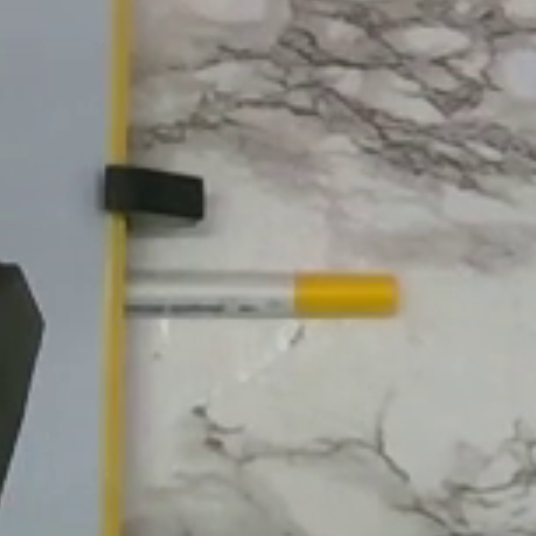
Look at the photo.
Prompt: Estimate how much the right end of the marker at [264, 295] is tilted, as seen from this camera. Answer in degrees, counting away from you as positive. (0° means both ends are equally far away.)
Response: 0

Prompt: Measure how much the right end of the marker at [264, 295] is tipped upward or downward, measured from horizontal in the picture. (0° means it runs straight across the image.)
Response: 0 degrees

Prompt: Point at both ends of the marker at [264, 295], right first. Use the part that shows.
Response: [397, 295] and [127, 296]

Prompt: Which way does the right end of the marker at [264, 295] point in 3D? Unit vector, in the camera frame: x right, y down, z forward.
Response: x=1.00, y=0.01, z=0.00

